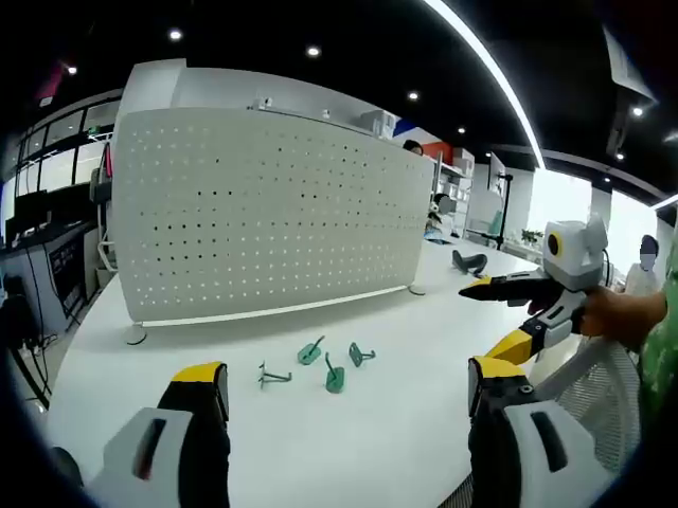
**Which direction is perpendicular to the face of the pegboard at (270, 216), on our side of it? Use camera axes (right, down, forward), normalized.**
x=0.52, y=0.29, z=-0.80

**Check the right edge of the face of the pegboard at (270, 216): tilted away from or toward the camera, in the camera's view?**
Away from the camera.

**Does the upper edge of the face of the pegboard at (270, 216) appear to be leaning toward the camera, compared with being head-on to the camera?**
Yep.

